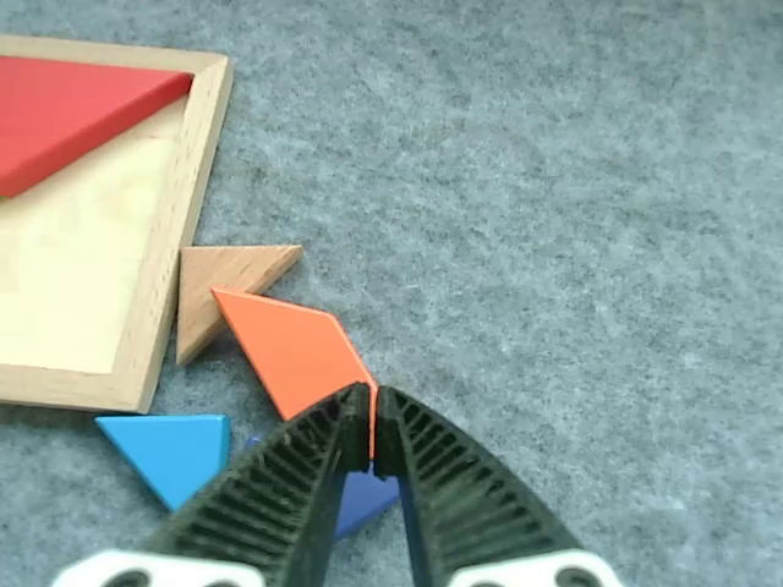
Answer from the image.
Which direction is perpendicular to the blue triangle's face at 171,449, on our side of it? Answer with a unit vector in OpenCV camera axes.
x=0.03, y=-0.36, z=-0.93
